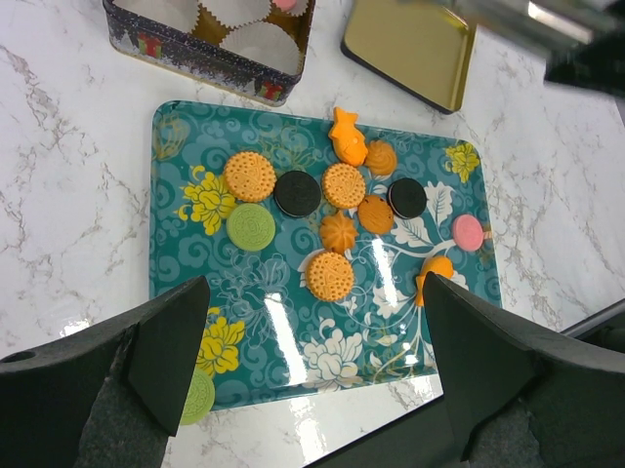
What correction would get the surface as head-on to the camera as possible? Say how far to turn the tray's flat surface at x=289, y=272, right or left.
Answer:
Turn it 19 degrees left.
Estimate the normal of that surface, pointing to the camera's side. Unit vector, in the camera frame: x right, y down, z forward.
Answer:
[0.38, -0.19, -0.90]
